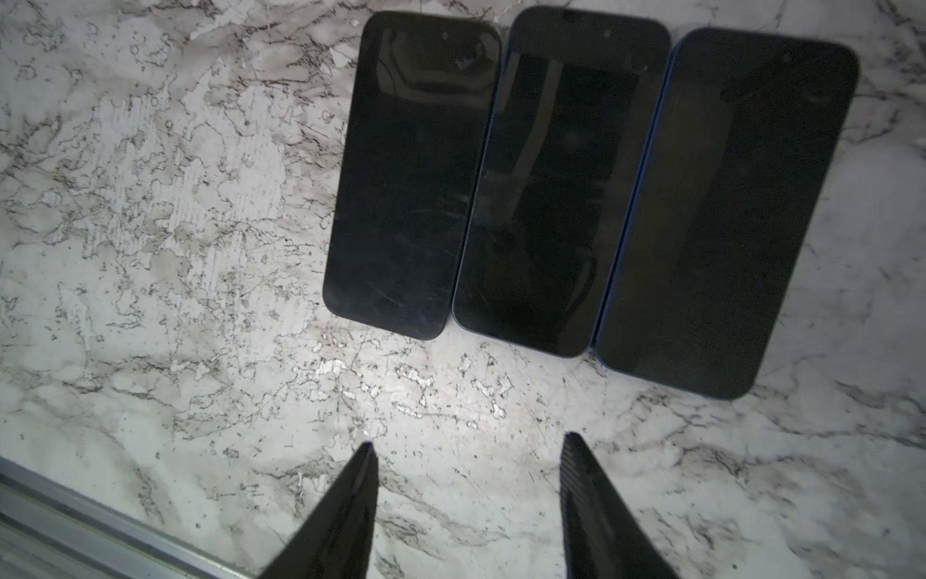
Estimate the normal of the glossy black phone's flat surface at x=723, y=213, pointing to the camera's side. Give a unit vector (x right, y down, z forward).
(-0.13, 0.13, -0.98)
